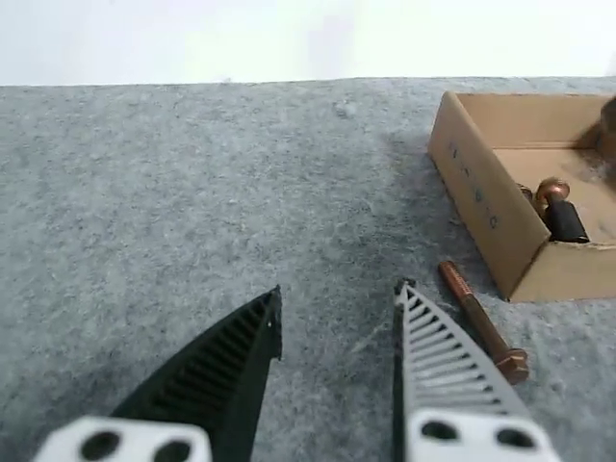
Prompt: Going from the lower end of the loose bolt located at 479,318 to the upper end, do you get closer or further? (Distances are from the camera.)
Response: further

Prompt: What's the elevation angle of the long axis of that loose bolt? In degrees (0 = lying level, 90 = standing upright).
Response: 5 degrees

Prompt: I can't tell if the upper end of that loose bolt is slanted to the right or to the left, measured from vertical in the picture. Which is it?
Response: left

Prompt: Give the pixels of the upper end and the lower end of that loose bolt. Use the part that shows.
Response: 441,261 and 521,382

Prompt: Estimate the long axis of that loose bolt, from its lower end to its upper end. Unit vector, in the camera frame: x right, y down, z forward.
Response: x=-0.18, y=-0.59, z=0.79

